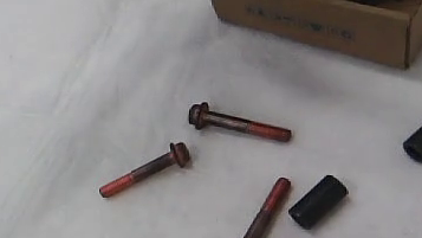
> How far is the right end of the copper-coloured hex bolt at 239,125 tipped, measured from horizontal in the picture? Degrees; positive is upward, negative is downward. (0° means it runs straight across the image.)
-13
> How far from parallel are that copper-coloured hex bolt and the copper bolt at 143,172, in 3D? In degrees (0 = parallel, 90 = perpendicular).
43 degrees
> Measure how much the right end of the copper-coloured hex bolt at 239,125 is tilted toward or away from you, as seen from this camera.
Toward by 19 degrees
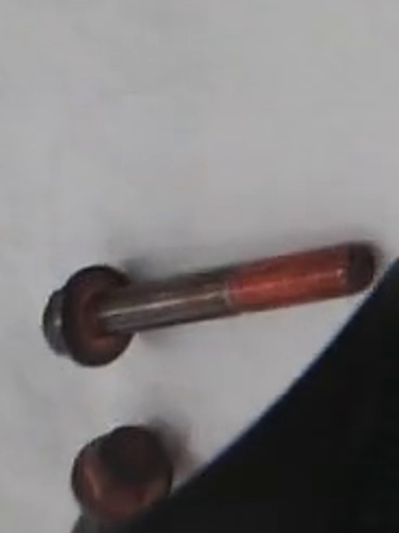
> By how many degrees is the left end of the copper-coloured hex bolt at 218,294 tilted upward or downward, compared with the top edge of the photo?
Down by 11 degrees
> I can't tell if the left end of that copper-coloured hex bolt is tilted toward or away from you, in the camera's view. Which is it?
Away
